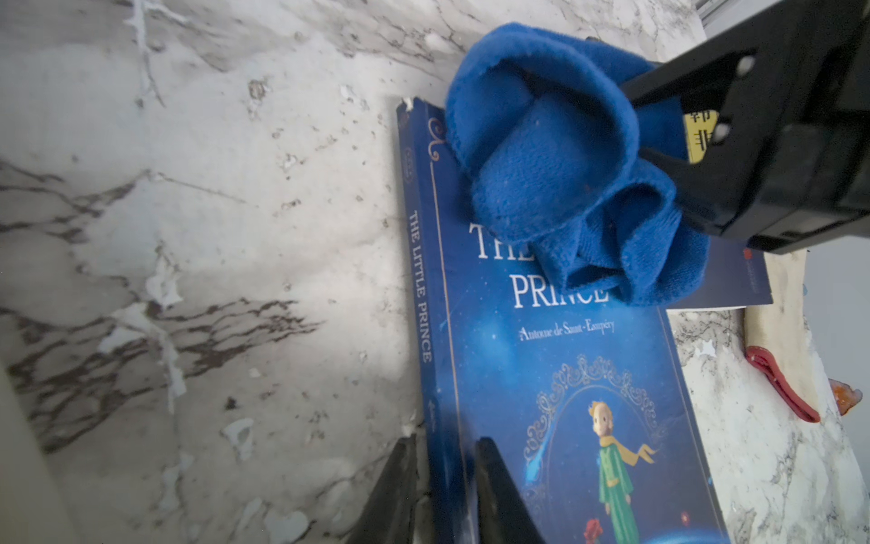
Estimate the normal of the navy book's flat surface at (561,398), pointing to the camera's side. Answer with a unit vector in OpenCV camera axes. x=0.43, y=-0.23, z=-0.87
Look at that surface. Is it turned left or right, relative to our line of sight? Right
